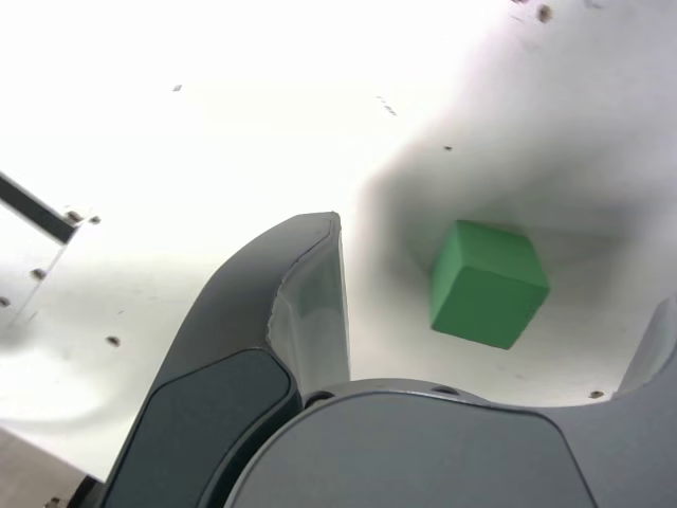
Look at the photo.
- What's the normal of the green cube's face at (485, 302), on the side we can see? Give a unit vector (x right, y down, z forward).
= (-0.17, 0.53, -0.83)
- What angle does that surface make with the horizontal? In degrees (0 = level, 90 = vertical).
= 2°.
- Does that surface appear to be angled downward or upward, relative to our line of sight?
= Down.
